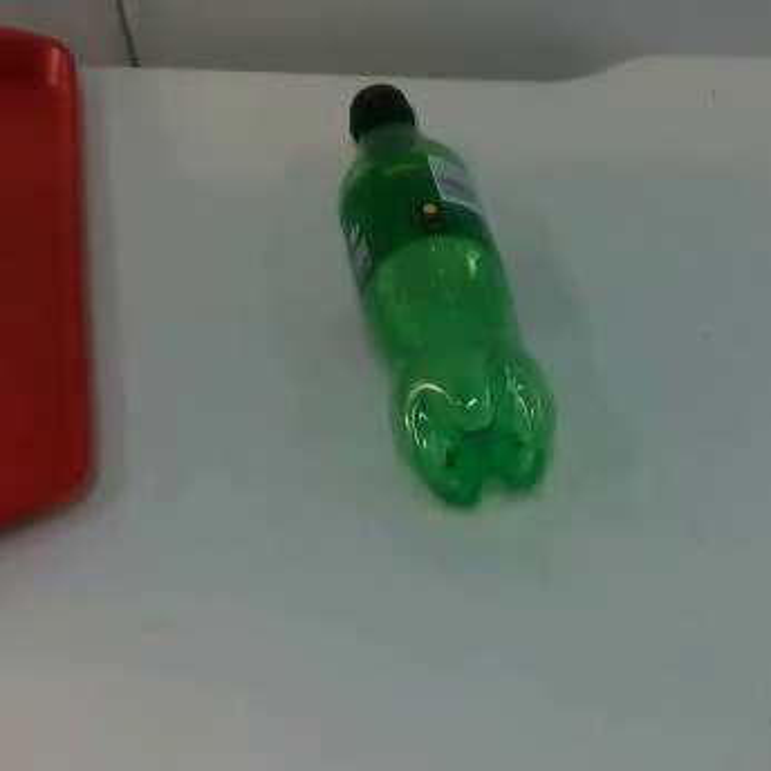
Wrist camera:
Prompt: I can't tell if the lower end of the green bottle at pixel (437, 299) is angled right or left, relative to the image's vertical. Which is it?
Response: right

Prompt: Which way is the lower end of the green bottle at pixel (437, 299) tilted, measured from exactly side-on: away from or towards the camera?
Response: towards

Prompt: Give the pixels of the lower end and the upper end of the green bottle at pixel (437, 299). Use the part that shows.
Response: (498, 496) and (372, 86)

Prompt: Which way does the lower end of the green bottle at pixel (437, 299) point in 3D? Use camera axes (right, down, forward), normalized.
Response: [0.19, 0.72, -0.67]

